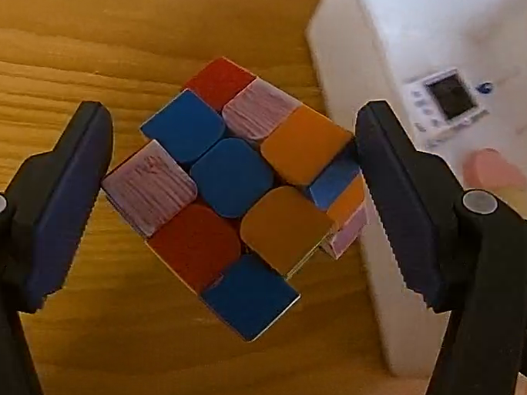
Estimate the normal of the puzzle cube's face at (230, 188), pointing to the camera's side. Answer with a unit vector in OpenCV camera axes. x=-0.01, y=-0.07, z=-1.00
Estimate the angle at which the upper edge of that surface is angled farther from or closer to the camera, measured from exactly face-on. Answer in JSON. {"direction": "farther", "degrees": 5}
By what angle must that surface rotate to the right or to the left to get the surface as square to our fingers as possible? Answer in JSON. {"turn": "right", "degrees": 8}
